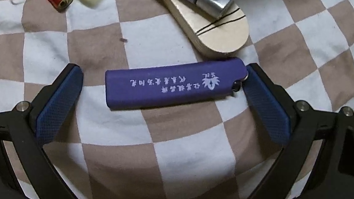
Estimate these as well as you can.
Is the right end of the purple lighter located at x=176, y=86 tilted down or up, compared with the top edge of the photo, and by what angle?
up by 7 degrees
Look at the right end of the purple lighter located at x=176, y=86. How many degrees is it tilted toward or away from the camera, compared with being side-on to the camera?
away from the camera by 4 degrees
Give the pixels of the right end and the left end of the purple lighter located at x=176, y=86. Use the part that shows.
x=248, y=73 and x=104, y=91
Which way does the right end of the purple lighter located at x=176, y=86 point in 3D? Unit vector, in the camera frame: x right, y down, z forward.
(0.99, -0.12, 0.05)
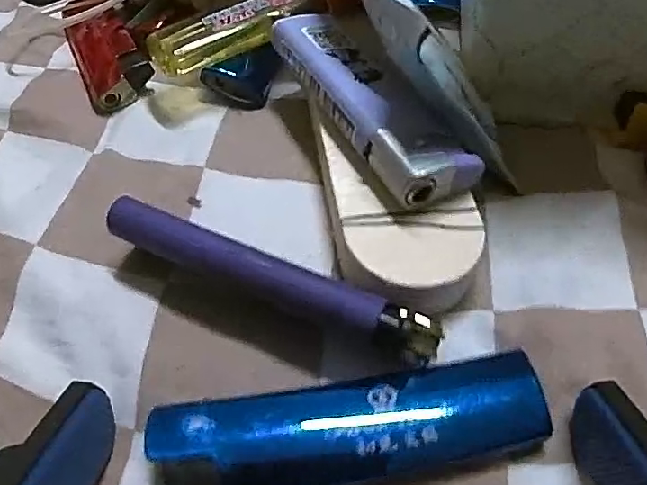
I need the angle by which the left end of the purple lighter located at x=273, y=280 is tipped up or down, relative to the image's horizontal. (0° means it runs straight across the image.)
up by 23 degrees
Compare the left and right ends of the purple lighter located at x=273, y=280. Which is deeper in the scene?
the left end
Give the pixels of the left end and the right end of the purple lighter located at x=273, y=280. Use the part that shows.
x=109, y=209 and x=439, y=346
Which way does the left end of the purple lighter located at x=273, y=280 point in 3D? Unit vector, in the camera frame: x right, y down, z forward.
(-0.91, -0.35, 0.23)
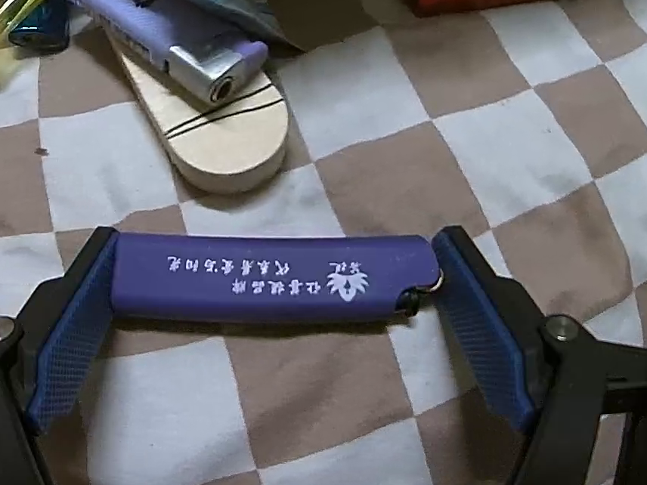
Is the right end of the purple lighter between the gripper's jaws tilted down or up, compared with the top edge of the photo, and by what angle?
down by 1 degree
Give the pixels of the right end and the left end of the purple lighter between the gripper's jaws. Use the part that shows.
x=442, y=278 and x=106, y=273
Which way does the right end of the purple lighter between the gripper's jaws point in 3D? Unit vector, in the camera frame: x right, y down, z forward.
(1.00, 0.00, 0.09)
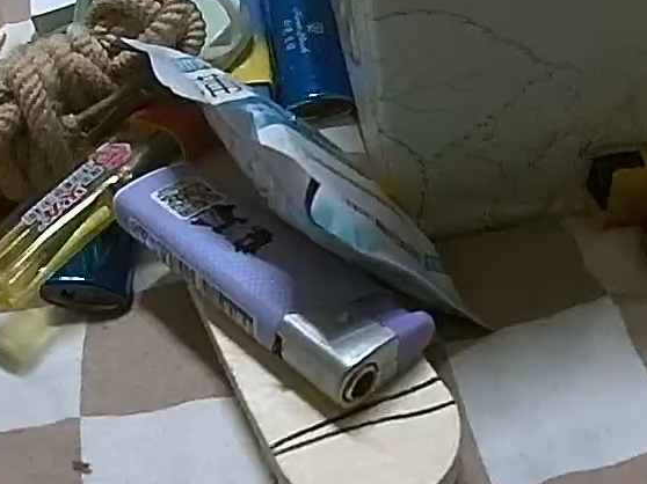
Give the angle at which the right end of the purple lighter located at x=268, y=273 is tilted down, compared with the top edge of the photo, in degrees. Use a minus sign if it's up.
39
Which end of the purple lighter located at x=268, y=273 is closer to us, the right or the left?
the right end
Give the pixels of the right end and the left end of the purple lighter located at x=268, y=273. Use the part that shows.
x=401, y=383 and x=136, y=165
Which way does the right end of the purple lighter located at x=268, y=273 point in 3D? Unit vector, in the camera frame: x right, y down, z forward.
(0.64, 0.48, -0.60)
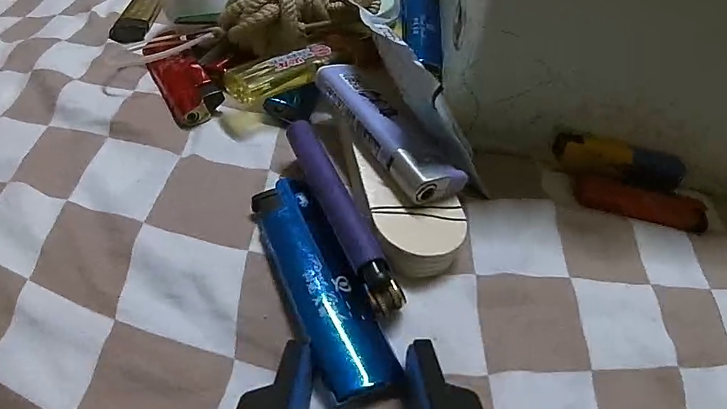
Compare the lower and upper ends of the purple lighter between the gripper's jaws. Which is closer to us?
the lower end
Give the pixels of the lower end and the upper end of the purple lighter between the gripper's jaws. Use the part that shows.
x=395, y=311 and x=293, y=120
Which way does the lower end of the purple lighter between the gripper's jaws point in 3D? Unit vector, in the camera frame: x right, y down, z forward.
(0.42, 0.73, -0.54)
